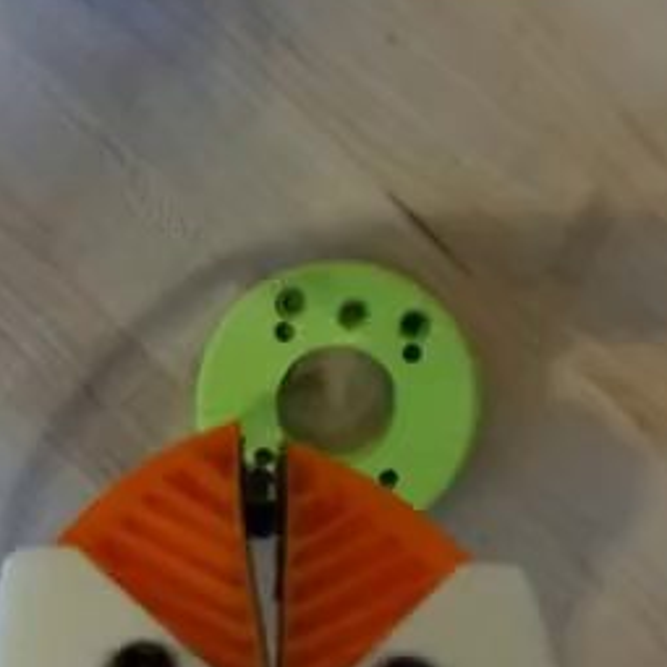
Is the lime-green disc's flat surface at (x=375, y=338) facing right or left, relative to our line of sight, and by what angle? right by 4°
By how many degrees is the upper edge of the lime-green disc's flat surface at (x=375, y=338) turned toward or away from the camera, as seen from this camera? toward by 5°
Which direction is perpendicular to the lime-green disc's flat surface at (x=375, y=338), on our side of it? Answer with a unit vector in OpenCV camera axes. (0.03, 0.08, -1.00)
